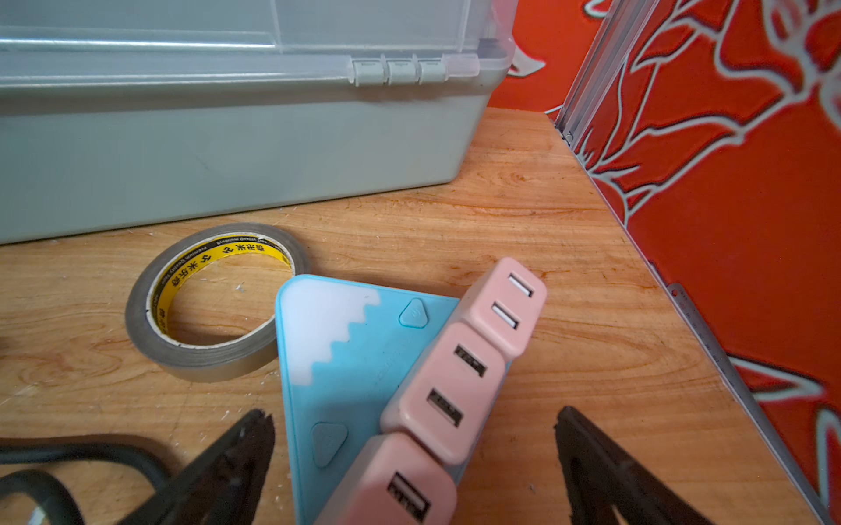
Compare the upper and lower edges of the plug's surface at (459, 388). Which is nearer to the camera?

Lower

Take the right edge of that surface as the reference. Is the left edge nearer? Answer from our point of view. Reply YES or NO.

YES

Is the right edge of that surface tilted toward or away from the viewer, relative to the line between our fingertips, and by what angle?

Away by 14°

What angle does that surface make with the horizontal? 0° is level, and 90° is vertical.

8°

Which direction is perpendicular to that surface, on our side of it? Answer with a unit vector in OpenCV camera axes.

[0.26, -0.56, -0.79]

